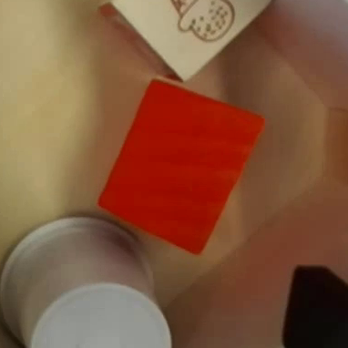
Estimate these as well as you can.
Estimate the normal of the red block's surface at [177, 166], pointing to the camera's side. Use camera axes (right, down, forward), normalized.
(-0.02, 0.07, -1.00)

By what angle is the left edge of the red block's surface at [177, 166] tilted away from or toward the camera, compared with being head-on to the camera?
1° away

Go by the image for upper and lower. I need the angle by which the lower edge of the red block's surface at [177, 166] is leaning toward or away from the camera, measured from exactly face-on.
3° away

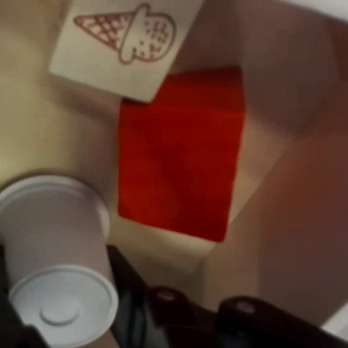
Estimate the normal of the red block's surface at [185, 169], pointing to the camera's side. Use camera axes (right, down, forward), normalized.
(0.01, 0.46, -0.89)

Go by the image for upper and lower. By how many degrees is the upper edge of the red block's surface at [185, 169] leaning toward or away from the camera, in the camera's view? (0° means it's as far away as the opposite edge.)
27° toward

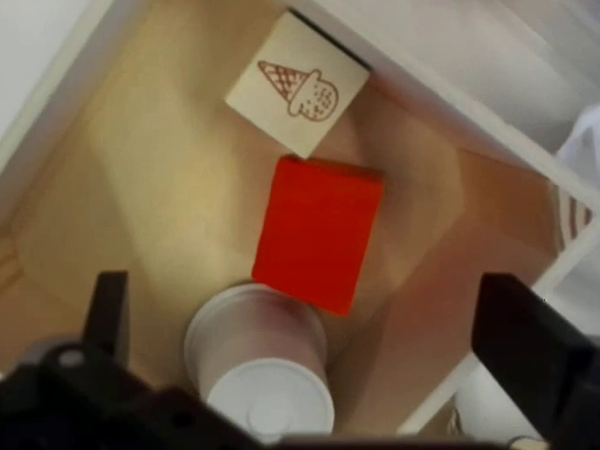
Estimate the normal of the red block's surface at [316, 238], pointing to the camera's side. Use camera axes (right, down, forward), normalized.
(0.01, 0.20, -0.98)

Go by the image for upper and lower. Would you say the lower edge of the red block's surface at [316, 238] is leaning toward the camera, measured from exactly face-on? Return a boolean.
false

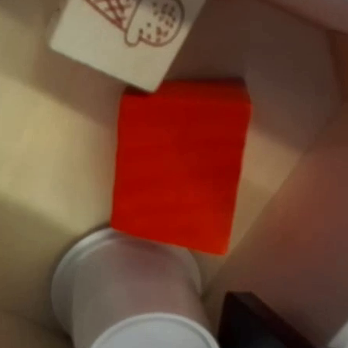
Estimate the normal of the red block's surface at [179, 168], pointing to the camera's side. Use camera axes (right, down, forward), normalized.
(0.13, 0.30, -0.94)

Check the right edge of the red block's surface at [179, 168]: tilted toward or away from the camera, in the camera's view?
away

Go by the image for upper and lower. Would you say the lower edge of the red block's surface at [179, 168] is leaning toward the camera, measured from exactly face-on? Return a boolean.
false

